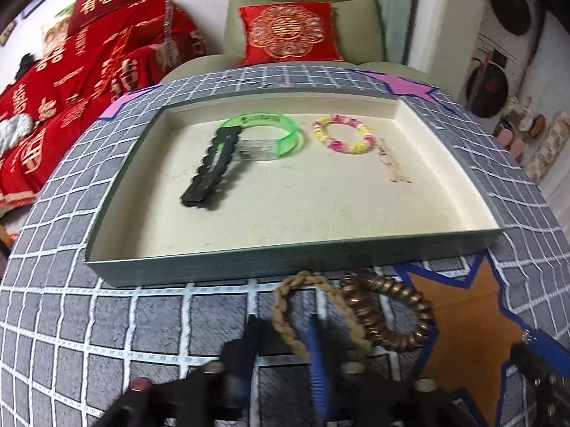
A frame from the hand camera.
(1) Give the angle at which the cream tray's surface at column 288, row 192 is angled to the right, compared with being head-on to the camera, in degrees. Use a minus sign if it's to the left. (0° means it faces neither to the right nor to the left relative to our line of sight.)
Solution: 1
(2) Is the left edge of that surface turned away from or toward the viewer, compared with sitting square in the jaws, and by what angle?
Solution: 1 degree away
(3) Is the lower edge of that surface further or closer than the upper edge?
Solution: Closer
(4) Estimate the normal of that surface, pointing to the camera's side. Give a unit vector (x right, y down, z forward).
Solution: (0.01, -0.65, -0.76)
